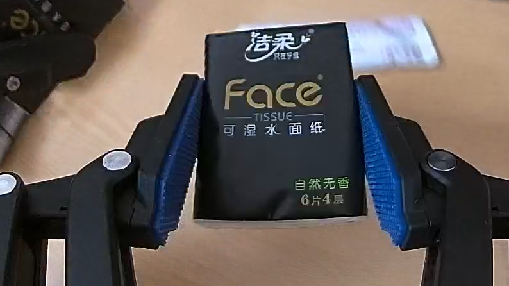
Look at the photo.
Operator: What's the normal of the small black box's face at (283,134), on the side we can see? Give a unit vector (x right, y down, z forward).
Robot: [-0.17, -0.21, -0.96]
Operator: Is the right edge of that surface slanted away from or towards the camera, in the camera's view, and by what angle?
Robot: 6° towards
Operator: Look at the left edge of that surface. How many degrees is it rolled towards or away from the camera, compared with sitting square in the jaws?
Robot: 7° away
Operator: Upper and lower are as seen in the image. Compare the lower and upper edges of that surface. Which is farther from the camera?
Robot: upper
